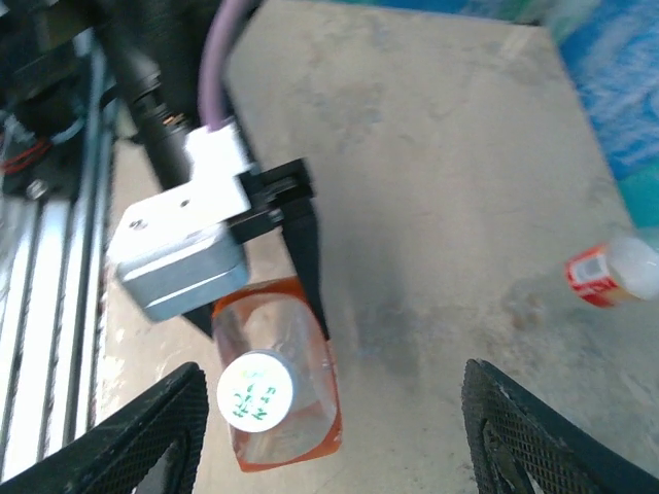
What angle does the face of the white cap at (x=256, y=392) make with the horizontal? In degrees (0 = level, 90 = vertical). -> 16 deg
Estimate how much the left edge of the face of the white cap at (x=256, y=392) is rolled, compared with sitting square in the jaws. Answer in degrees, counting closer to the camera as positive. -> 4
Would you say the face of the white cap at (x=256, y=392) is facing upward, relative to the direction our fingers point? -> Yes
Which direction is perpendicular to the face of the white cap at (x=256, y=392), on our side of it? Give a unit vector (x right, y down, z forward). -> (0.04, -0.17, -0.98)
